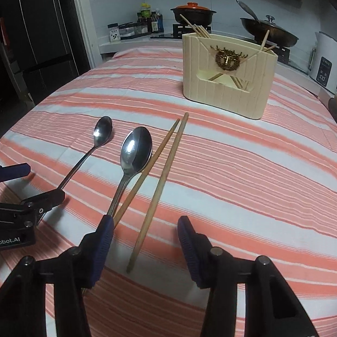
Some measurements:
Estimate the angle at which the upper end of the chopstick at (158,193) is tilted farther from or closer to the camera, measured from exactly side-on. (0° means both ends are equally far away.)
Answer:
38° farther from the camera.
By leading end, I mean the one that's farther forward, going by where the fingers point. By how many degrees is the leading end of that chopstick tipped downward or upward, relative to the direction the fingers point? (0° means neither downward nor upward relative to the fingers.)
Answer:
40° upward.
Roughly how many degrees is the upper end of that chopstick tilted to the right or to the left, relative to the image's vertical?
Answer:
20° to the right.
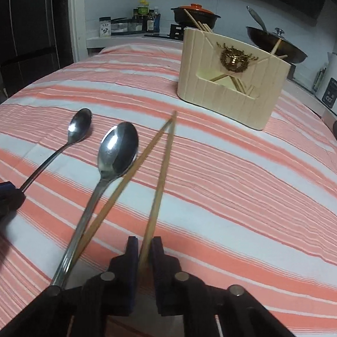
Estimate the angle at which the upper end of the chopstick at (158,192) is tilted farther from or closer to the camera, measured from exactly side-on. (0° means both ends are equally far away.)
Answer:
45° farther from the camera.
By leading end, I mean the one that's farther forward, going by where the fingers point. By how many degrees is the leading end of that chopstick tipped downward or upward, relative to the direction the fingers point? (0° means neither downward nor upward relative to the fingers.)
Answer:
40° upward.
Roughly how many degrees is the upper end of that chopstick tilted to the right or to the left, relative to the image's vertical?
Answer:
13° to the right.
